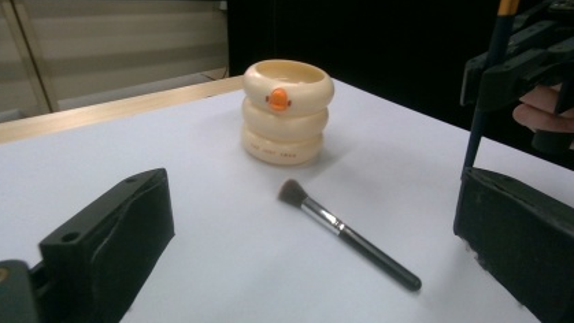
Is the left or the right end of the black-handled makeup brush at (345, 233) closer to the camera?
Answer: the right end
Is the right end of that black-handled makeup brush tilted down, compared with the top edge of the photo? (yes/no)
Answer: yes
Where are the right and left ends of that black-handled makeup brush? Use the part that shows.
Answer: (420, 288) and (282, 186)
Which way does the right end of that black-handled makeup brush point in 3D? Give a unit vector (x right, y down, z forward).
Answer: (0.71, 0.47, -0.53)
